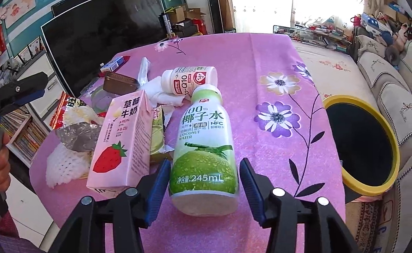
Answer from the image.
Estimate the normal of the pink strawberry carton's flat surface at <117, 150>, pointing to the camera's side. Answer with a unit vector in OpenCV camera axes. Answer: [-0.15, -0.64, -0.75]
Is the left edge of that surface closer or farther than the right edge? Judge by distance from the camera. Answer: Farther
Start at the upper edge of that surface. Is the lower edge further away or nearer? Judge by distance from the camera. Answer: Nearer
